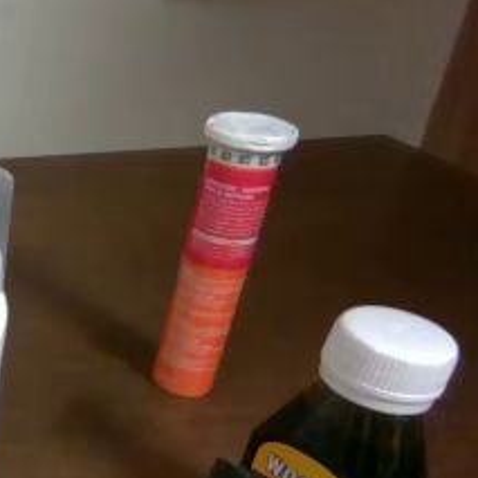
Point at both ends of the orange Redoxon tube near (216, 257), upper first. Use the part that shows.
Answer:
(255, 113) and (179, 395)
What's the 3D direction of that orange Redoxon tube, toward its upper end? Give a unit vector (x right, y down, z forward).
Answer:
x=0.21, y=-0.88, z=-0.42
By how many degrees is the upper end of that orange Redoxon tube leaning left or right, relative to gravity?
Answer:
0°
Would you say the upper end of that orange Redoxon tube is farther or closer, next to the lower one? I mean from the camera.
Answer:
Closer
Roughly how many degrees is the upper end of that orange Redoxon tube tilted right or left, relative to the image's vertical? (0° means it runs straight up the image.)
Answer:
15° right
